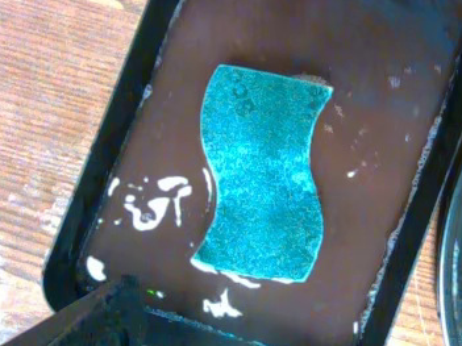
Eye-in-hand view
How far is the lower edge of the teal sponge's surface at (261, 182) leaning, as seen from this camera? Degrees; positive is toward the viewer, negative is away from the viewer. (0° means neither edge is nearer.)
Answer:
-5
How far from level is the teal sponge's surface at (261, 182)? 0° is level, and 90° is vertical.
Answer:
1 degree
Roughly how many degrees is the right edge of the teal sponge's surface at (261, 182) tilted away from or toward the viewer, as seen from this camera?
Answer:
Toward by 2 degrees
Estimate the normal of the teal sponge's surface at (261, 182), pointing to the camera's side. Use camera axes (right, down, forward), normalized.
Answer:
x=-0.10, y=0.06, z=-0.99
